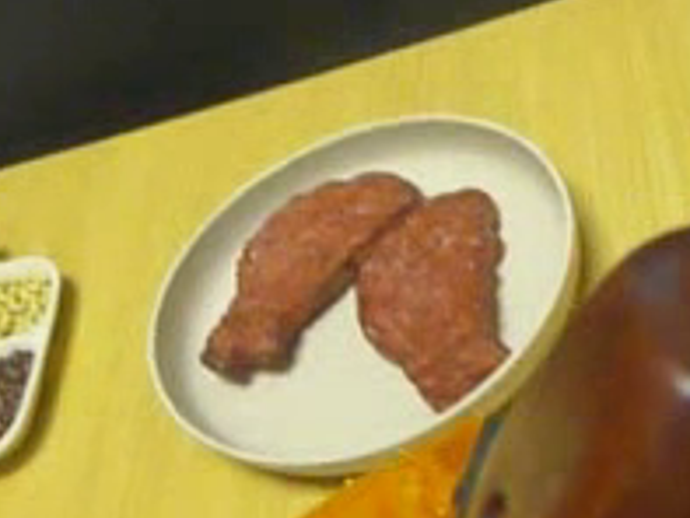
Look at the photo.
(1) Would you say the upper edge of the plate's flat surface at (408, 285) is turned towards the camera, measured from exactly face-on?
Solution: No
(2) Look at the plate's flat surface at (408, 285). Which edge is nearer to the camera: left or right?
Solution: The right edge
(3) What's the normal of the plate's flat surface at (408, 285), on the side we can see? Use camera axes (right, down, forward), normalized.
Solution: [-0.44, -0.62, -0.65]
